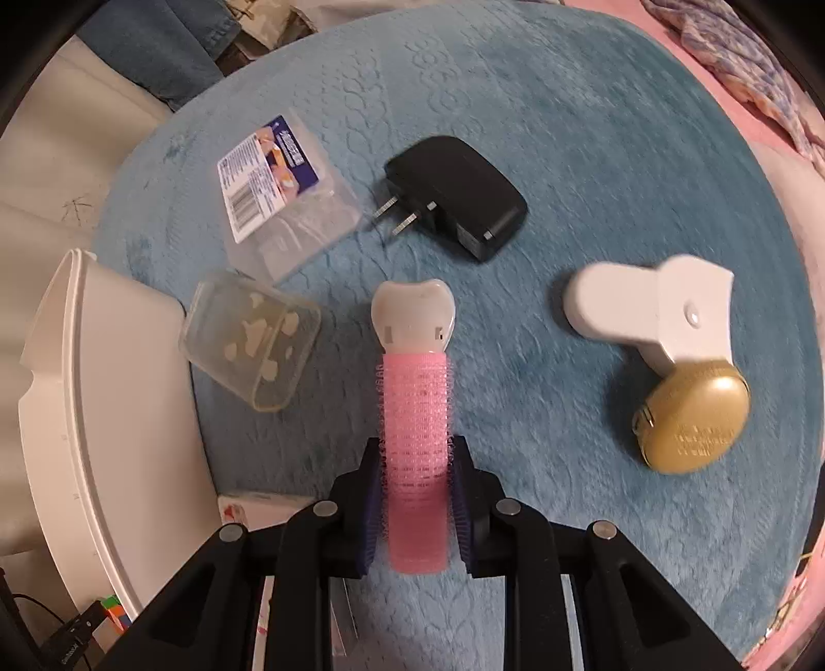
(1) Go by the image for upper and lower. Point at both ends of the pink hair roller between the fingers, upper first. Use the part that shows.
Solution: (414, 280) and (416, 573)
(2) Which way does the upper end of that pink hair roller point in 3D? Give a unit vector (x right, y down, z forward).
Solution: (-0.01, -0.99, 0.14)
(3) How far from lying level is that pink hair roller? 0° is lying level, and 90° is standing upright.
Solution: 2°
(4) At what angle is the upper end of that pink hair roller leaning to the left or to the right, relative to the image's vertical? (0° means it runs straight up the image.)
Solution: 0°
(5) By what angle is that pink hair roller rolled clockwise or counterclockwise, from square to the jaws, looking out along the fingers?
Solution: 1° CCW
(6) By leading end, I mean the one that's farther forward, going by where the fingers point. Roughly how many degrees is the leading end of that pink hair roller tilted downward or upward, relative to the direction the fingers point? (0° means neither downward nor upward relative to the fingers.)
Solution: 72° up
